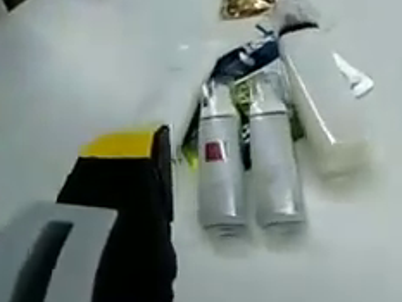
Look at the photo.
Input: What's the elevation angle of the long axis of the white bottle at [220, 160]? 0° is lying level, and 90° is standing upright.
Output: 1°.
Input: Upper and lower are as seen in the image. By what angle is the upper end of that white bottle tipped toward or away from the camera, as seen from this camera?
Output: Away by 33°.
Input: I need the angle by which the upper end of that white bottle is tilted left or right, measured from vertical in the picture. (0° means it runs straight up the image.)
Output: Left by 2°.
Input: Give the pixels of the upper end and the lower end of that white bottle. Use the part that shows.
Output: [219, 85] and [225, 235]
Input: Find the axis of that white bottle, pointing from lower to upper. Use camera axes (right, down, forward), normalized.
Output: x=0.04, y=-0.84, z=0.54
